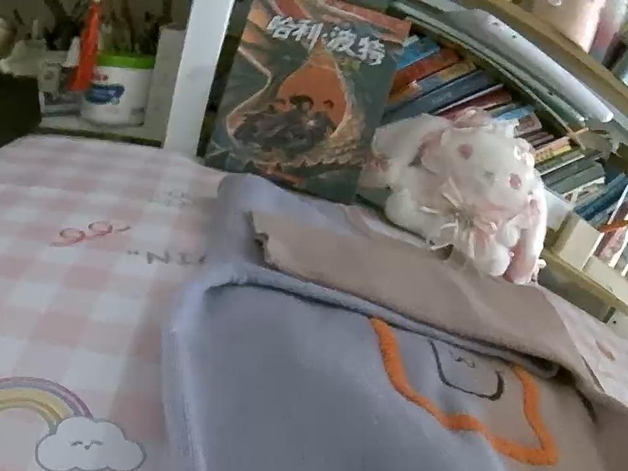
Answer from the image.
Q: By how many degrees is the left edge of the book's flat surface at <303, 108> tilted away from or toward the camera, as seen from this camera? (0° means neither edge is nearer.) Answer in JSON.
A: {"direction": "away", "degrees": 6}
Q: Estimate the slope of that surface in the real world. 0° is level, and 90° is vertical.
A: 75 degrees
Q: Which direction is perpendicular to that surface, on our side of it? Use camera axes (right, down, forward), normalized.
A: (-0.09, 0.09, -0.99)
